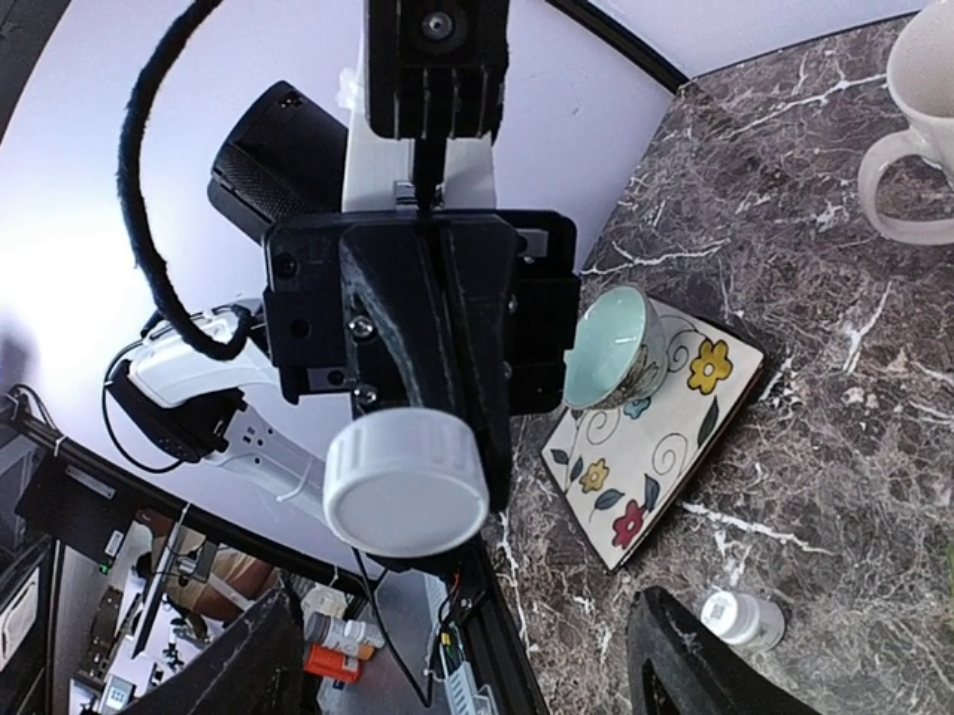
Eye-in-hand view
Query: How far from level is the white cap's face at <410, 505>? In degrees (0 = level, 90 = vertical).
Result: 83°
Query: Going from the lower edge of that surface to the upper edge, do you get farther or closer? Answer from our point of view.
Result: closer
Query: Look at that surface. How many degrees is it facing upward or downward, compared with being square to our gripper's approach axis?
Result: down by 10°
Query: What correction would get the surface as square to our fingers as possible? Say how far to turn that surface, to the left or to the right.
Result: turn it left by 7°
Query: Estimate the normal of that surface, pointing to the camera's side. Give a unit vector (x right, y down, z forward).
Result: (0.13, 0.58, -0.81)
